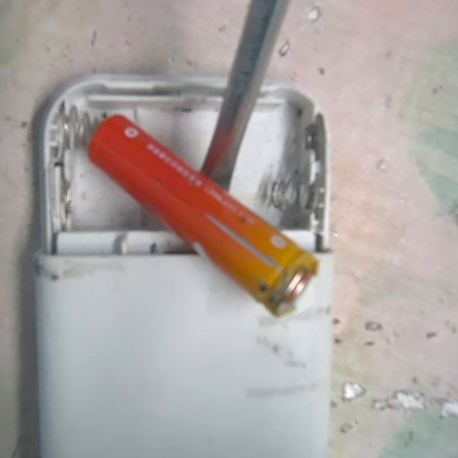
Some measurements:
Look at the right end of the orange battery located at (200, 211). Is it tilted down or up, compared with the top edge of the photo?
down
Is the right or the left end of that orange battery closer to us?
right
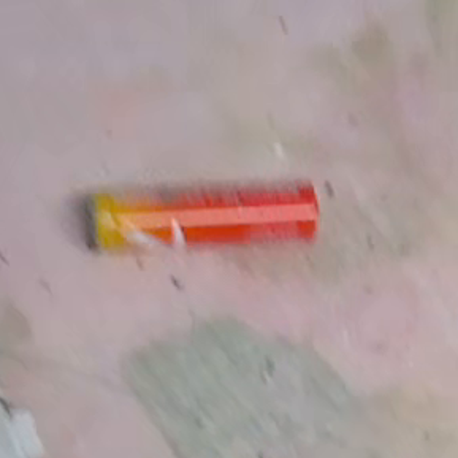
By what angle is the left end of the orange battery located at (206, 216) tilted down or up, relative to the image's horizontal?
down by 4 degrees
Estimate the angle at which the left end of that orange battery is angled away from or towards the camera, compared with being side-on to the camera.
towards by 9 degrees
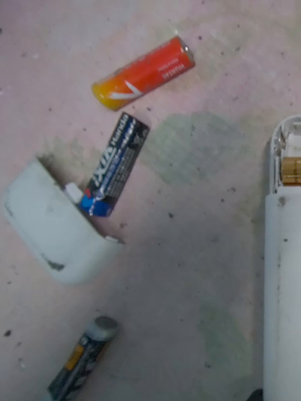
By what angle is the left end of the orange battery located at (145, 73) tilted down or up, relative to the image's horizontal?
down by 32 degrees
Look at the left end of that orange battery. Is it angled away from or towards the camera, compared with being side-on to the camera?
away
